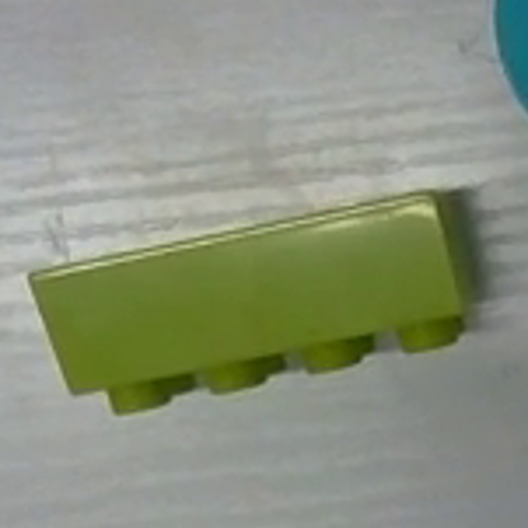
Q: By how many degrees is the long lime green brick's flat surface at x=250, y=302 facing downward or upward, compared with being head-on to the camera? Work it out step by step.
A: Normal (right, down, forward): x=-0.22, y=0.04, z=-0.97
Result: downward by 4 degrees
